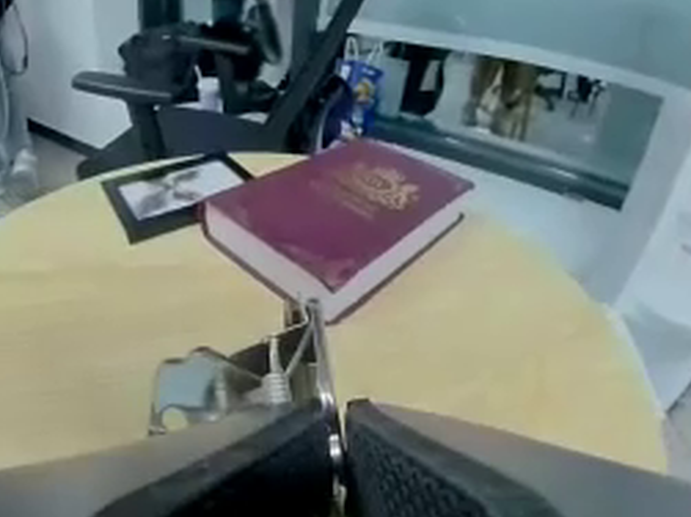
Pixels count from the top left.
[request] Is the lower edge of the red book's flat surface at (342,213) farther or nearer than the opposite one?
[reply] nearer
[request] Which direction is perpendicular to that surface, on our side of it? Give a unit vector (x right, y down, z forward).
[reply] (0.08, -0.77, -0.64)
